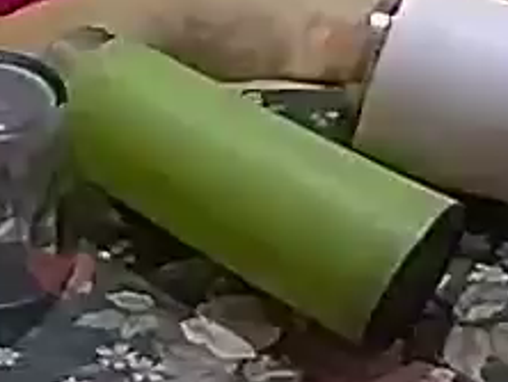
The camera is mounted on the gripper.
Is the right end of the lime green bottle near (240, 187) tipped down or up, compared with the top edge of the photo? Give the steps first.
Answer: Ends: right (428, 299); left (56, 66)
Result: down
